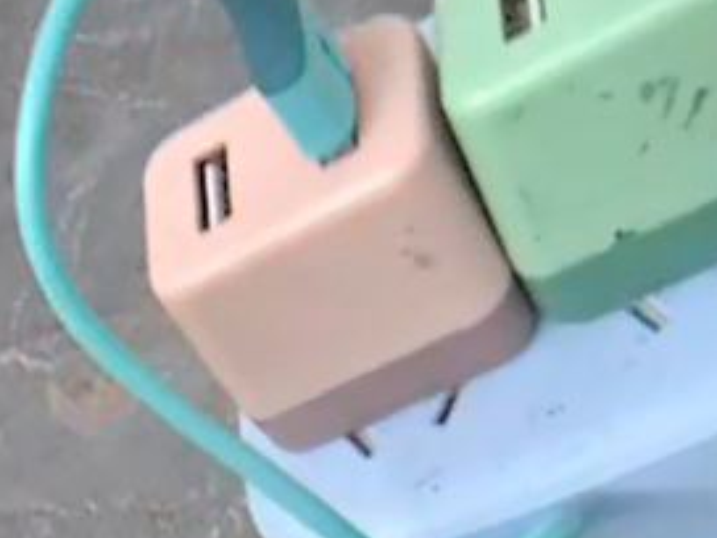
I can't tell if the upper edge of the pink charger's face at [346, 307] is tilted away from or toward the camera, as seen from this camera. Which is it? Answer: toward
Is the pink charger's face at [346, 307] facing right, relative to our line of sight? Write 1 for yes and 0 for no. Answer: 1
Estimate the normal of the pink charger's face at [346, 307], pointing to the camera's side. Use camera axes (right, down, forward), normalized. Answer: x=0.15, y=0.74, z=-0.66
